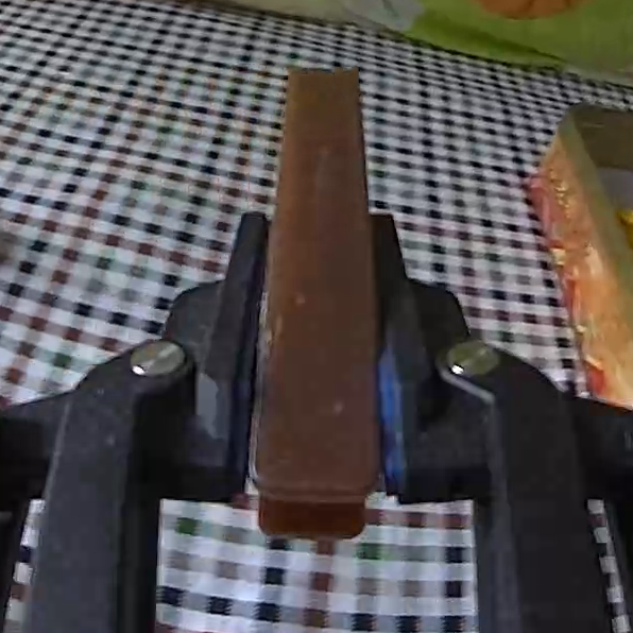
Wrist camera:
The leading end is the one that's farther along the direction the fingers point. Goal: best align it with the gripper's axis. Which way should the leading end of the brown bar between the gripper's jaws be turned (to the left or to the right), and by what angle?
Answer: Turn it to the left by 2 degrees
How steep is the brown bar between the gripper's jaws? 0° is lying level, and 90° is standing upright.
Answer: 1 degree
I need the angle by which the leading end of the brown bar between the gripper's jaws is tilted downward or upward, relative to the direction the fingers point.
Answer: Upward by 15 degrees
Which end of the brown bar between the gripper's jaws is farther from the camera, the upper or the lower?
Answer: The upper end
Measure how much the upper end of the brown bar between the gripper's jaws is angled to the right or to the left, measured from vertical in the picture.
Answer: To the right by 1 degree
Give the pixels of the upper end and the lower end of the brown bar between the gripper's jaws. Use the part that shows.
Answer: (324, 71) and (314, 537)
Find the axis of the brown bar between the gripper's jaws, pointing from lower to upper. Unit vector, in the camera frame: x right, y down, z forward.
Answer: (0.02, -0.79, 0.61)
